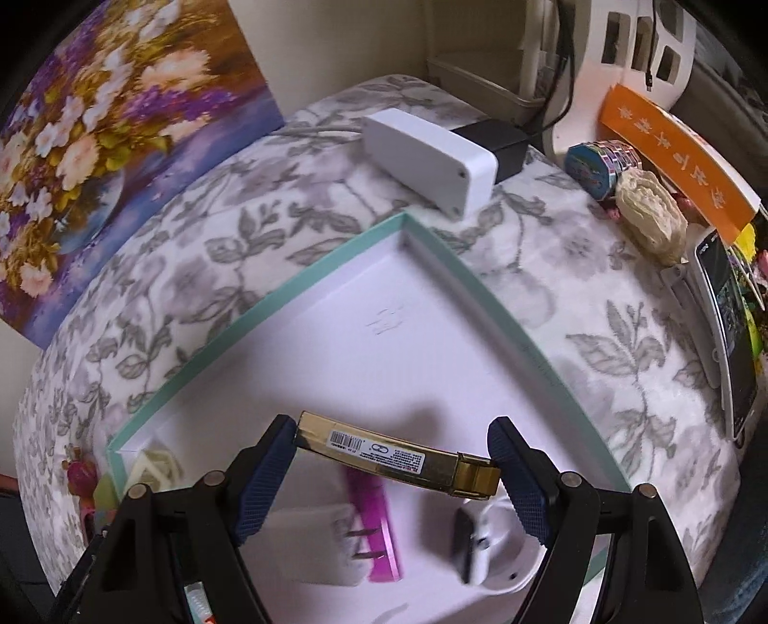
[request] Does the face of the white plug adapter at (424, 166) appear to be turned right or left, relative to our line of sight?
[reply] Left.
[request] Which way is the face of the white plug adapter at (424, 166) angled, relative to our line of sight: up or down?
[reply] Down.
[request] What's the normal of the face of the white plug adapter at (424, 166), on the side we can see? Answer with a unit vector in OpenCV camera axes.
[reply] (-0.78, 0.56, -0.27)
